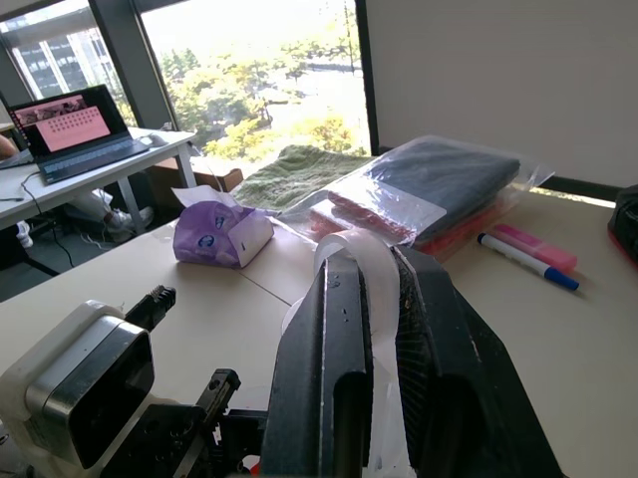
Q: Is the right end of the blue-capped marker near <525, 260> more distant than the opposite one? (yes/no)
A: No.
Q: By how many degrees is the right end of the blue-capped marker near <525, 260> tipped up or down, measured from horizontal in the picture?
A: 28 deg down.
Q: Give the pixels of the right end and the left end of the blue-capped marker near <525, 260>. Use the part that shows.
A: <578, 287> and <478, 235>
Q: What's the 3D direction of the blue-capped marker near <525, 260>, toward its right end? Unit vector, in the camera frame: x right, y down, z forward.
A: x=0.45, y=0.41, z=-0.79
